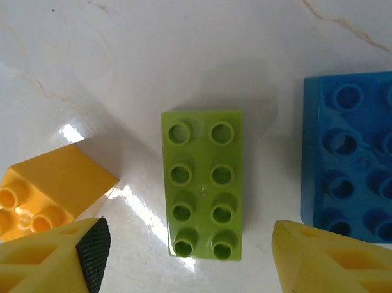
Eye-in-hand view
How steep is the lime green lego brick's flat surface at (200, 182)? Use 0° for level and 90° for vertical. 1°
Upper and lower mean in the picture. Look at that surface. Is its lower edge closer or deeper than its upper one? deeper
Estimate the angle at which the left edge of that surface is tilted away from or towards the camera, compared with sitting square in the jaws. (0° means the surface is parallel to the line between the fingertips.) away from the camera by 9°
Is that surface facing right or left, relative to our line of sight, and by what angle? left by 7°
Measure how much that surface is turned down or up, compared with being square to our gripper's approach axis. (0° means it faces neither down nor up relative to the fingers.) up by 14°
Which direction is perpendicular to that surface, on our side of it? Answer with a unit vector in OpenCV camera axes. (-0.13, 0.24, -0.96)
